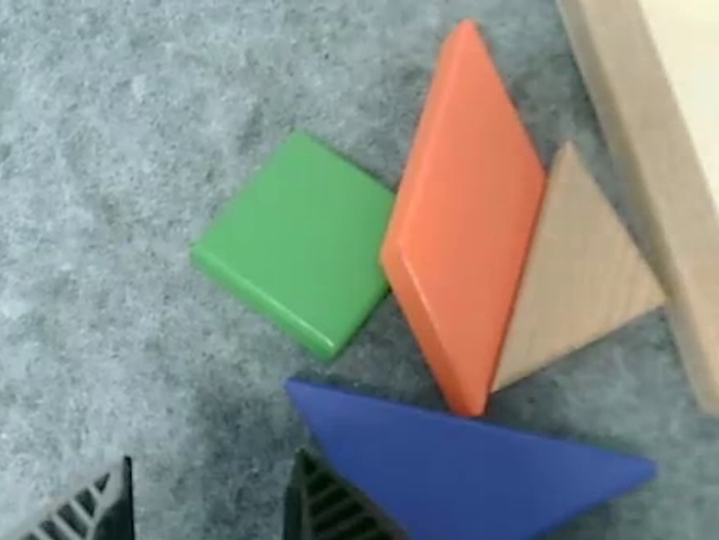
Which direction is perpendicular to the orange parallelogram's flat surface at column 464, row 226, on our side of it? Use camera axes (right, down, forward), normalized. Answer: [0.59, -0.16, -0.79]
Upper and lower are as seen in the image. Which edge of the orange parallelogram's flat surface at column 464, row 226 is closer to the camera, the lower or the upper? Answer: lower
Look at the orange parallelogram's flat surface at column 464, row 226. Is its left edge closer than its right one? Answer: yep
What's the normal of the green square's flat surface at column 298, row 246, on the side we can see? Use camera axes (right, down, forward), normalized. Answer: [0.06, -0.33, -0.94]
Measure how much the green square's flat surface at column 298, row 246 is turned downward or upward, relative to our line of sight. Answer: 21° up
